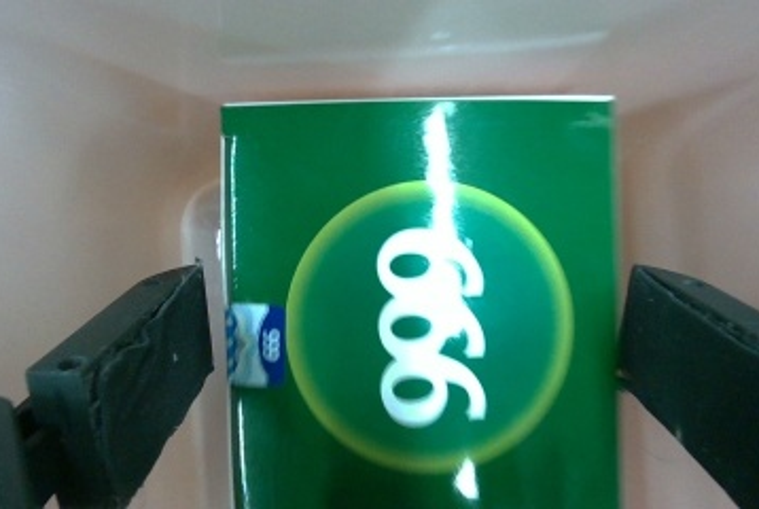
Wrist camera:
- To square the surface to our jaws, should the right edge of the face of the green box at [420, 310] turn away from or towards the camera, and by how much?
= turn it away from the camera by 2°
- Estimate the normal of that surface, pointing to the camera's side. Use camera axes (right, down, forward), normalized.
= x=-0.02, y=-0.02, z=-1.00
